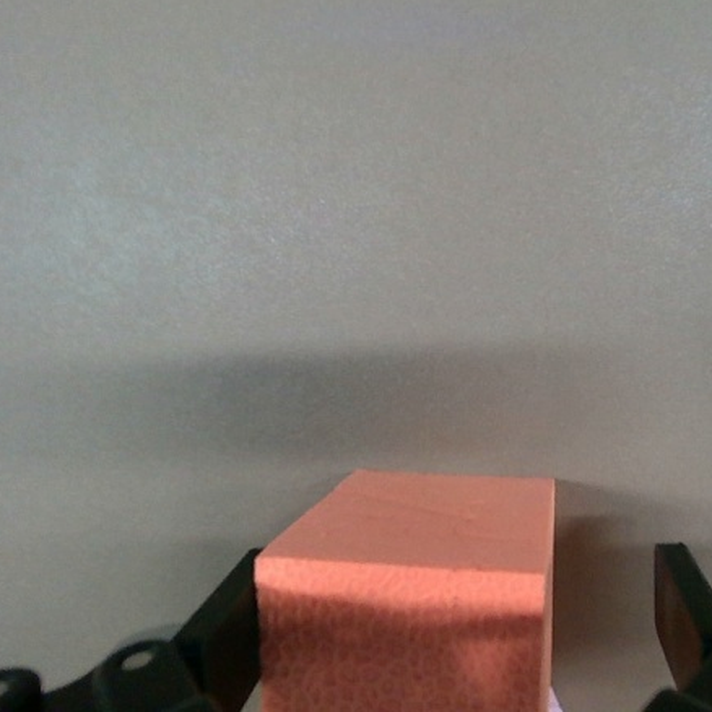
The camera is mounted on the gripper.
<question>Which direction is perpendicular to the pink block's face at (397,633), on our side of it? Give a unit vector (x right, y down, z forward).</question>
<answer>(-0.31, 0.14, -0.94)</answer>
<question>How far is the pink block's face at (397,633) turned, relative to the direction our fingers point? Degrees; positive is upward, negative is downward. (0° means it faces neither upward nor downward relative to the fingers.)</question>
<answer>1</answer>
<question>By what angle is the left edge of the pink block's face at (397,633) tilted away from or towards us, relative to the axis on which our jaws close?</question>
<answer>Away by 5°.</answer>
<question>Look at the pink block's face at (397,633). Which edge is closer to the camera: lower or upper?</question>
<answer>Upper.</answer>
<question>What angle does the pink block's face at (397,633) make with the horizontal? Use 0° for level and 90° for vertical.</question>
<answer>2°.</answer>
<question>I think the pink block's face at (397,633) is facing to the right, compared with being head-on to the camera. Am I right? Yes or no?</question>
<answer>No.</answer>
